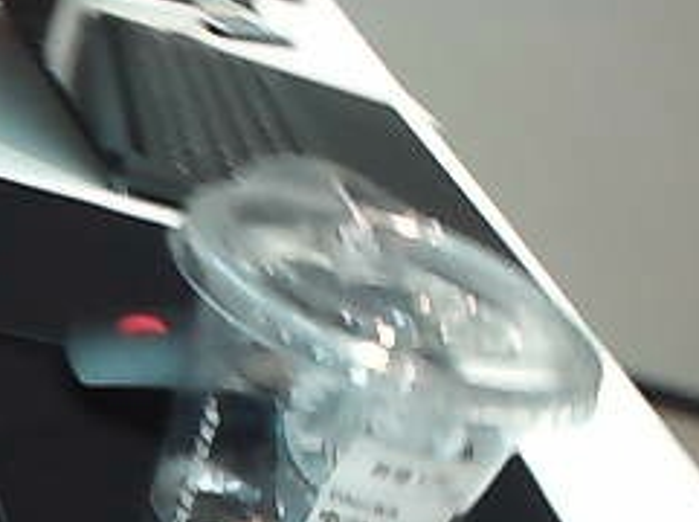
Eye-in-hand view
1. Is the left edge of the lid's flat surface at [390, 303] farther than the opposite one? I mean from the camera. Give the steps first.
Normal (right, down, forward): [0.39, -0.80, -0.45]
Result: No
